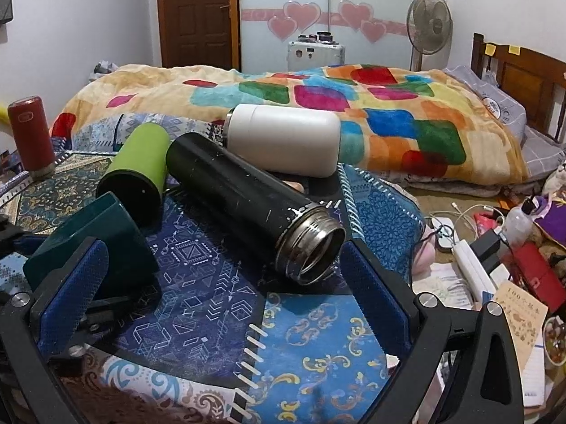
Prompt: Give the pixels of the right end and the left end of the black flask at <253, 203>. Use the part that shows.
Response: <334, 264> and <173, 141>

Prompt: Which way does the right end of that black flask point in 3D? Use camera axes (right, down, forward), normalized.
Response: [0.69, 0.50, -0.53]

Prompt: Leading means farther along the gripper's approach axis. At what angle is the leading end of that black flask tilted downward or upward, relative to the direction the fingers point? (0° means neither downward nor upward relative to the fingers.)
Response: 13° up.

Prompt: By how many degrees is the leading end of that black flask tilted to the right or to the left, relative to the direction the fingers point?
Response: 34° left.

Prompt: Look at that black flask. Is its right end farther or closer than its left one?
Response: Closer.

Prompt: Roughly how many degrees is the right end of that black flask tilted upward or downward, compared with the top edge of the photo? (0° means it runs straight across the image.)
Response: 37° down.

